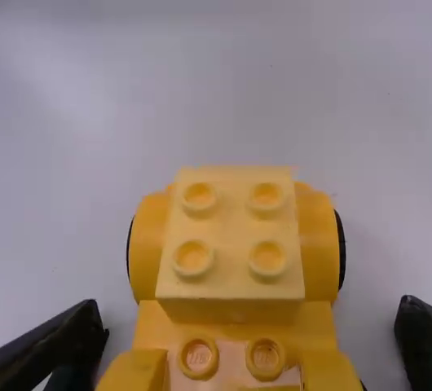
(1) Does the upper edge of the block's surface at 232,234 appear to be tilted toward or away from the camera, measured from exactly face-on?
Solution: Away from the camera.
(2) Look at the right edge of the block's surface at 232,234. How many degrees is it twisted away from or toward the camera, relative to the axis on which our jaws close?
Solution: 1 degree toward the camera.
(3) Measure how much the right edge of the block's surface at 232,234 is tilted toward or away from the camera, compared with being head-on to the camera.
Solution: 5 degrees toward the camera.
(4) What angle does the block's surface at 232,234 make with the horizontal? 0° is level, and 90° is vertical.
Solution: 1 degree.
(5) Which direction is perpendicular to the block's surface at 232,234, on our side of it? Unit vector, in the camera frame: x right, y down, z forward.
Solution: x=-0.11, y=-0.57, z=-0.81
